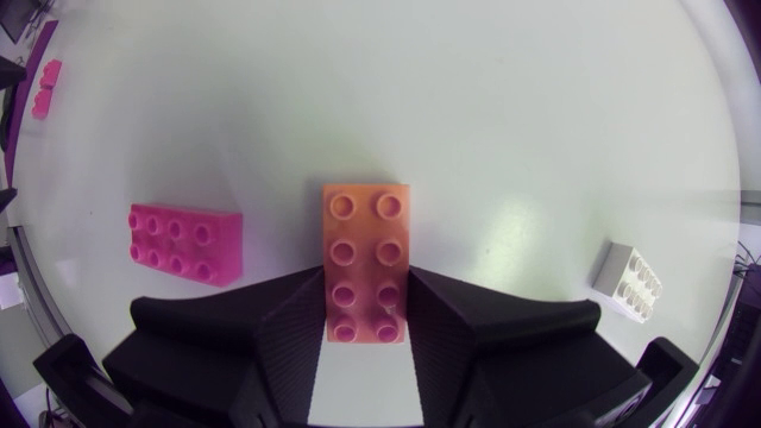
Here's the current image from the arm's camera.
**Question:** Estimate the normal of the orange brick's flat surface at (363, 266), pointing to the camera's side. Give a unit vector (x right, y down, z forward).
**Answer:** [0.00, 0.06, -1.00]

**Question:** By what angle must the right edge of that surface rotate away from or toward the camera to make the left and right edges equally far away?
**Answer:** turn it 4° away from the camera

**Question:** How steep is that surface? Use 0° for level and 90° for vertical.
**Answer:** 2°

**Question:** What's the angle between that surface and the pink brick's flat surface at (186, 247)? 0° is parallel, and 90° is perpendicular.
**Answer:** 4°

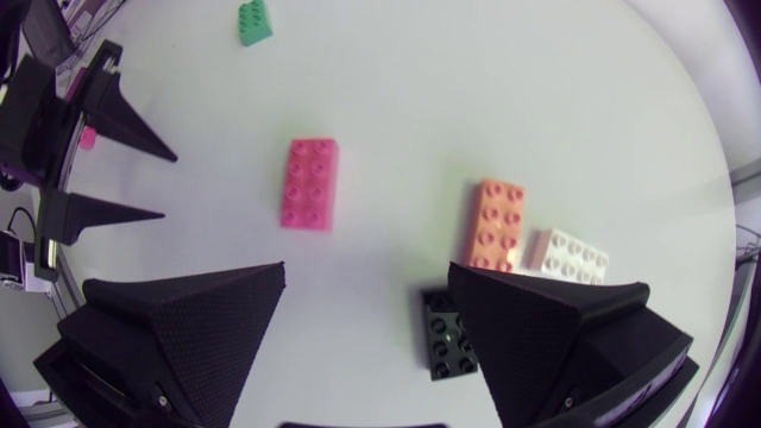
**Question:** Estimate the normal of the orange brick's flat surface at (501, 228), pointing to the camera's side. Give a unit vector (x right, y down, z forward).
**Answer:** [-0.09, -0.13, -0.99]

